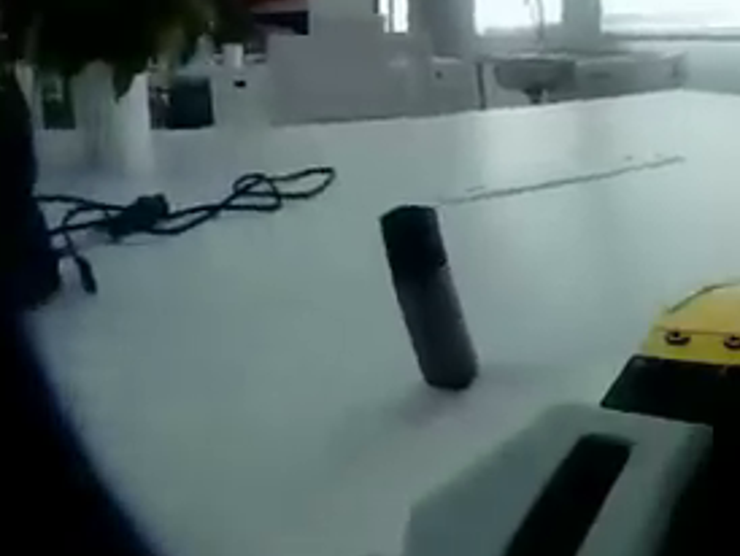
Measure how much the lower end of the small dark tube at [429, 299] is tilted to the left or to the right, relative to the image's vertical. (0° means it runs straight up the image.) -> 15 degrees right
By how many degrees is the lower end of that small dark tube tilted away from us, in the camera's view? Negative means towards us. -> 27
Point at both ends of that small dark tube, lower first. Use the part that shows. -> [458, 391] and [408, 205]
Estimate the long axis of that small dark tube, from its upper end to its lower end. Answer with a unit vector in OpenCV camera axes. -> x=0.19, y=0.89, z=0.41
